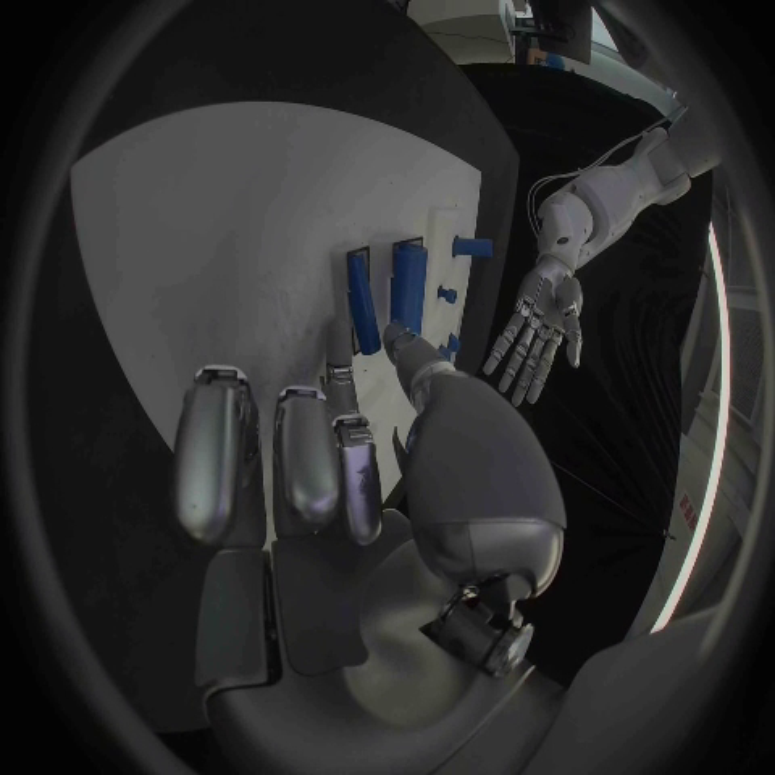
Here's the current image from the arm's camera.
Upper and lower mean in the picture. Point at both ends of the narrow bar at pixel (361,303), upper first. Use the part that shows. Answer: (353,250) and (369,354)
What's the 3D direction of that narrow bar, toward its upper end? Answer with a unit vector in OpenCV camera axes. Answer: [-0.15, -0.88, -0.45]
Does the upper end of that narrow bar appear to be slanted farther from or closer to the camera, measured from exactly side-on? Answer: closer
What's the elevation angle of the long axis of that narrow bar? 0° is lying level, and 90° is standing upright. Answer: 15 deg
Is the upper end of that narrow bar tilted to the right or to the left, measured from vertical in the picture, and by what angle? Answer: 9 deg left
